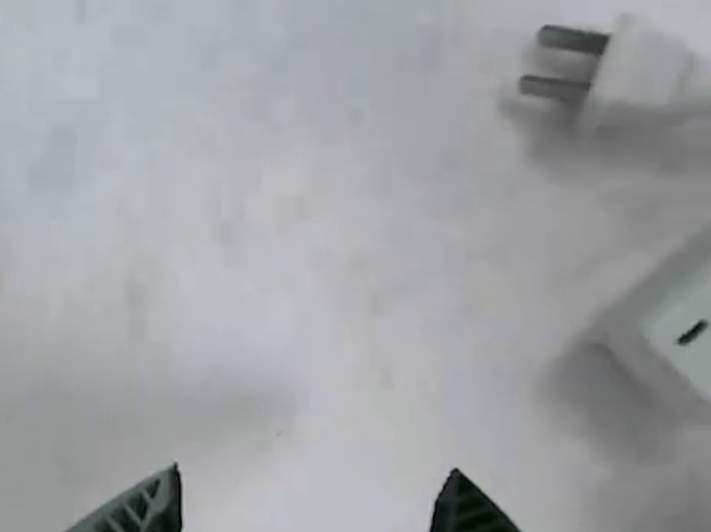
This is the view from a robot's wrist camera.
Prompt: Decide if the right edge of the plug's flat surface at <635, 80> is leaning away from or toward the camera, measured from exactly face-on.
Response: away

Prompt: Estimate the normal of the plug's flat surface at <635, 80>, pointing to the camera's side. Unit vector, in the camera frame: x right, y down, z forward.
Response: [0.10, -0.04, -0.99]

